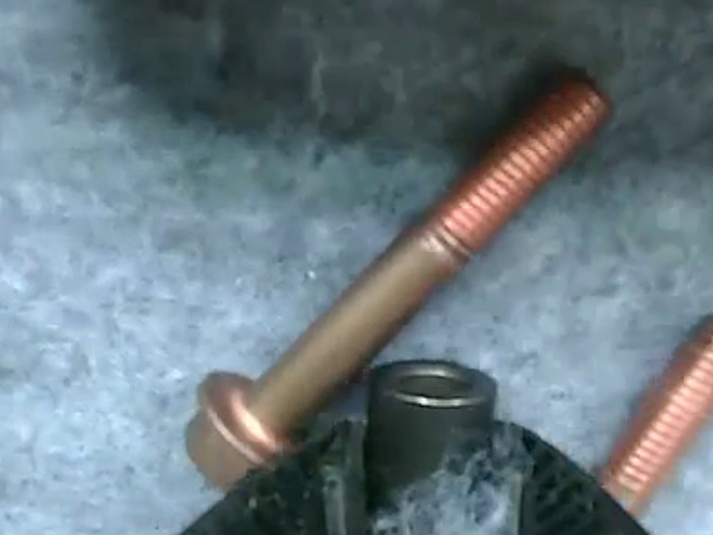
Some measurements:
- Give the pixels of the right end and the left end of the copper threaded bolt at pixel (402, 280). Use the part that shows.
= (601, 94) and (199, 469)
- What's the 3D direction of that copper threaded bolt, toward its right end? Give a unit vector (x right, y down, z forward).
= x=0.71, y=-0.68, z=-0.20
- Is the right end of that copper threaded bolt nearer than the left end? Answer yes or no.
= yes
